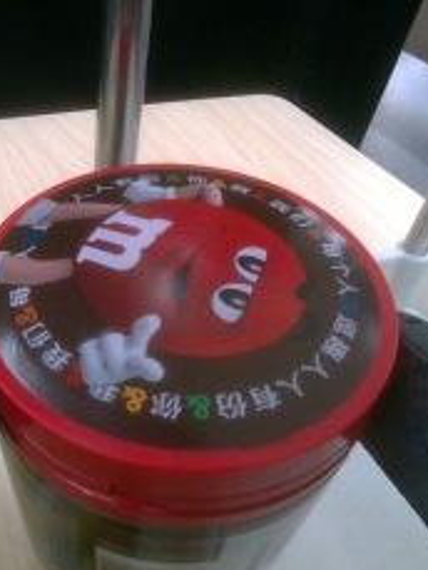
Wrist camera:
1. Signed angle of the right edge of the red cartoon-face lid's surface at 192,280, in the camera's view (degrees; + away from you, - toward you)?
10
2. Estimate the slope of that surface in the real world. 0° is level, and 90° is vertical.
5 deg.
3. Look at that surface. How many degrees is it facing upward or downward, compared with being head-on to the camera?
44 deg up.
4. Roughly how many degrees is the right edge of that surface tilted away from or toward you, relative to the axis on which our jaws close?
1 deg away.
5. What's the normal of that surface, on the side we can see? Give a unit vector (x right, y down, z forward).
(0.15, -0.69, -0.71)
